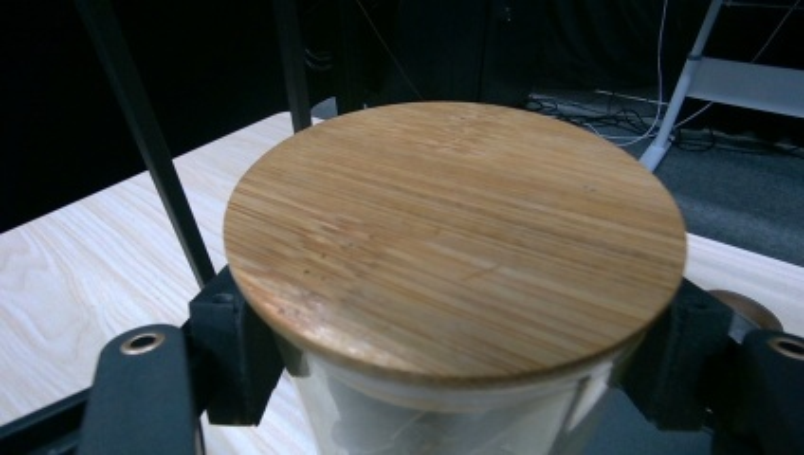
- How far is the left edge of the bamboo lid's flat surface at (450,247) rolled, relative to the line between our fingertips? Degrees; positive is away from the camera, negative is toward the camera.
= 2
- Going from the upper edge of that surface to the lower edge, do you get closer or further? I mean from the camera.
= Closer
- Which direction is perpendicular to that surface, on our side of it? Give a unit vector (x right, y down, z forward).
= [-0.02, -0.75, -0.66]
